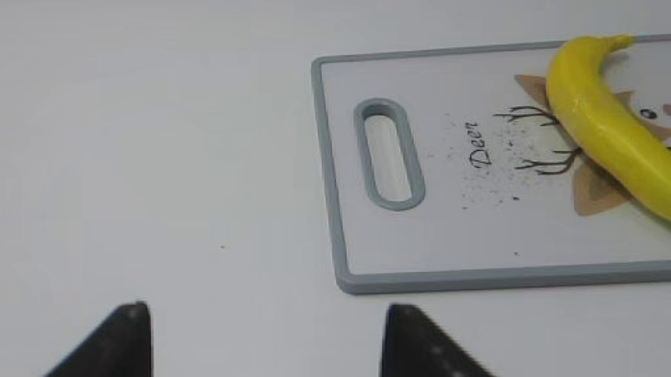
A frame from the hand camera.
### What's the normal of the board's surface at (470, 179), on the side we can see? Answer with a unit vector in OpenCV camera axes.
(0.02, -0.65, -0.76)

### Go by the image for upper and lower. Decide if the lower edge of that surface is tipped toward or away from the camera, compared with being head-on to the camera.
toward the camera

